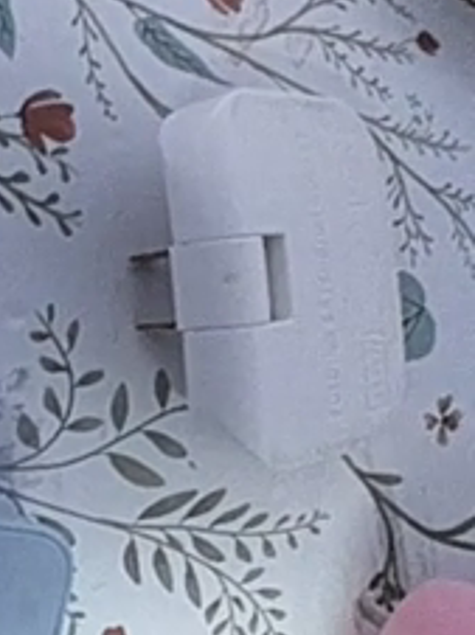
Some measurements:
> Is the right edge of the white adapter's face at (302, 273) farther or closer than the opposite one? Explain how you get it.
Normal (right, down, forward): [0.75, -0.05, -0.66]
Result: farther
